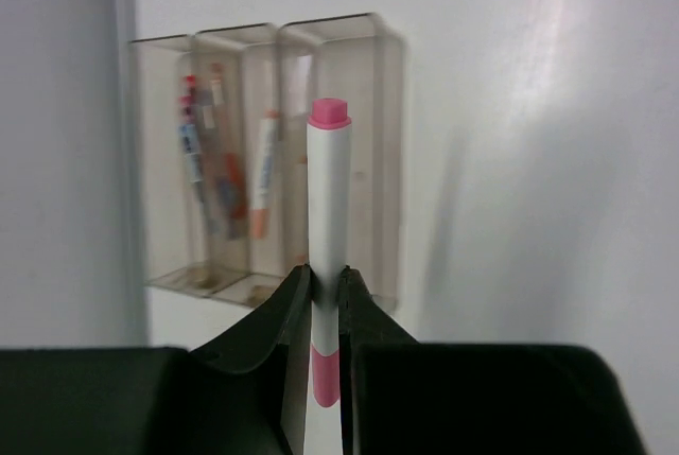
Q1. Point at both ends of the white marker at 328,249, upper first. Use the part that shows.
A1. 331,98 and 324,406

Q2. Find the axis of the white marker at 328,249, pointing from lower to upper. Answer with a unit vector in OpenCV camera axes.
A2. x=0.03, y=-0.90, z=-0.44

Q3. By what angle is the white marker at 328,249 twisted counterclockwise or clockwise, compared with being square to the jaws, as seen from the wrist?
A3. 3 degrees clockwise

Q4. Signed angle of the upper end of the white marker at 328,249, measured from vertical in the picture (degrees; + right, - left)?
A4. 1

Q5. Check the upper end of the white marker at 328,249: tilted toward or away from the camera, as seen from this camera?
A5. toward

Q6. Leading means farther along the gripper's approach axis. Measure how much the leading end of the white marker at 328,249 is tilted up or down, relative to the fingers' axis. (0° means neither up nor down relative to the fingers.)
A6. 66 degrees up

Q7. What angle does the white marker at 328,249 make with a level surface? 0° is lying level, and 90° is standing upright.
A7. 11 degrees

